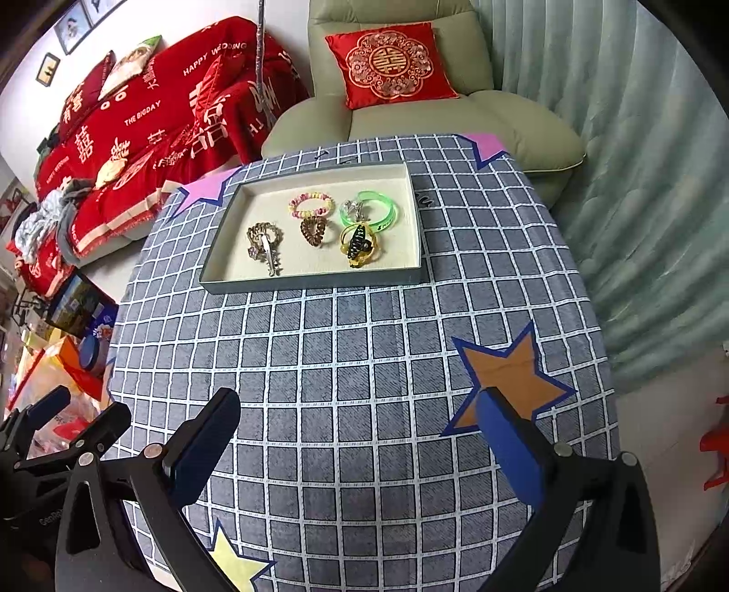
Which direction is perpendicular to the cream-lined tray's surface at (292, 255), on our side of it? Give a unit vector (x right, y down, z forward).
x=-0.11, y=-0.49, z=-0.87
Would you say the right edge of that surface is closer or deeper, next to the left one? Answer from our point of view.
closer
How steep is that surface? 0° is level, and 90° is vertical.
0°
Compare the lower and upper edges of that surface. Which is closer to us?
the lower edge
